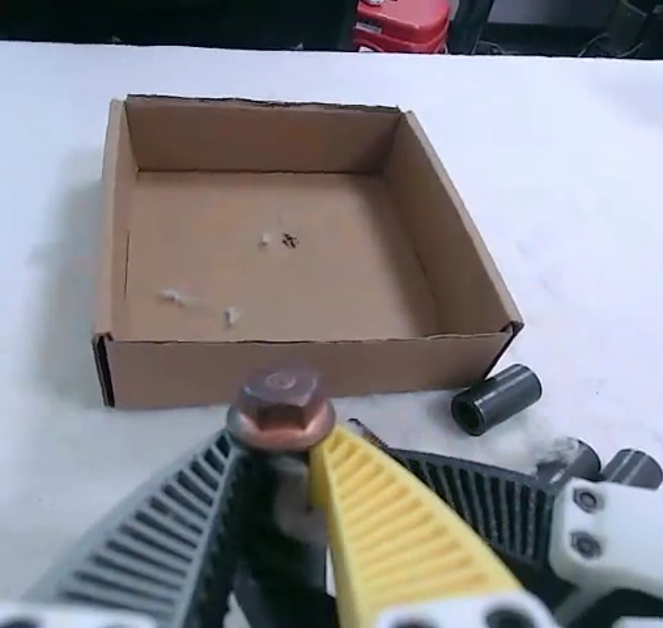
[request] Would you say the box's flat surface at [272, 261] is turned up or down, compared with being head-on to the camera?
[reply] Up.
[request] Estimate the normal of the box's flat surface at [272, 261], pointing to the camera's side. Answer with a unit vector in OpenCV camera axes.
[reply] x=0.12, y=-0.66, z=-0.74
